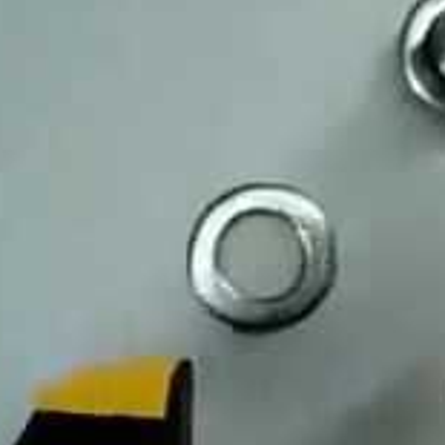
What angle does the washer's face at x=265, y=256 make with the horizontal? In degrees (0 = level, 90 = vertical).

0 deg.

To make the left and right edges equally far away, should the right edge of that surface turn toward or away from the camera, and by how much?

Turn it 3 deg away from the camera.

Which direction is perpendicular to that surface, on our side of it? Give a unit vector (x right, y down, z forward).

x=-0.11, y=-0.03, z=-0.99

